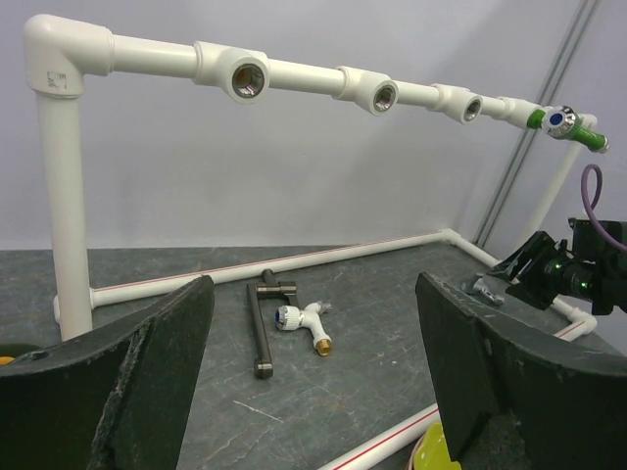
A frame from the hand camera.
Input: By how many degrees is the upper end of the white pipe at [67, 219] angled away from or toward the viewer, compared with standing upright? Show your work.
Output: Ends: upper [57, 95]; lower [77, 338]
Axis, lower to upper (right, down, forward): (0.21, -0.87, -0.44)
Up: (0.20, -0.86, -0.46)
Result: Away from the viewer by 1 degree.
